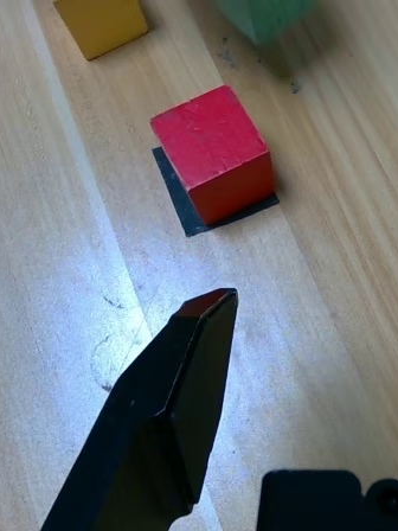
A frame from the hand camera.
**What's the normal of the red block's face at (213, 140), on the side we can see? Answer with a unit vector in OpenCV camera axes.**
x=-0.20, y=-0.31, z=-0.93

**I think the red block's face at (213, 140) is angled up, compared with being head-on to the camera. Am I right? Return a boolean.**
True

